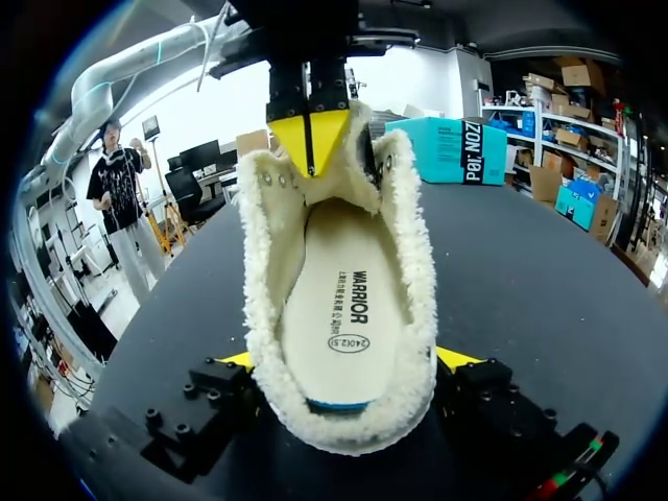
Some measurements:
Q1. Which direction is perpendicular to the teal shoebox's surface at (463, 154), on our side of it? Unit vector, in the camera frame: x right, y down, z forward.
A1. (0.04, 0.49, -0.87)

